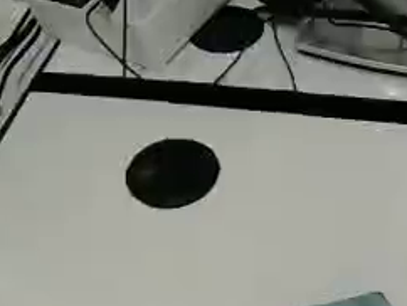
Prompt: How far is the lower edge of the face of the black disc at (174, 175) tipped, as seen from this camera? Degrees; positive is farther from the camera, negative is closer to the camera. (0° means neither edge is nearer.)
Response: -48

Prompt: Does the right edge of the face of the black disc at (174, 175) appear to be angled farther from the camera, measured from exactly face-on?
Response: no

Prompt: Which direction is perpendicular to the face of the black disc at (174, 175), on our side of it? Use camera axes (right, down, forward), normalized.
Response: x=-0.20, y=-0.75, z=-0.63

